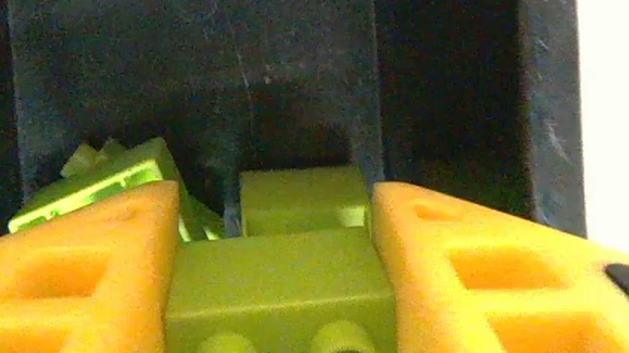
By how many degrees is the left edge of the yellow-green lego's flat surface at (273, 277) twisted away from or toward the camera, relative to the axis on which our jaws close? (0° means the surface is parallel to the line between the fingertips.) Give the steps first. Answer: Normal (right, down, forward): x=-0.03, y=-0.92, z=-0.39
Line between the fingertips: x=1.00, y=-0.02, z=0.06
Result: 2° away from the camera
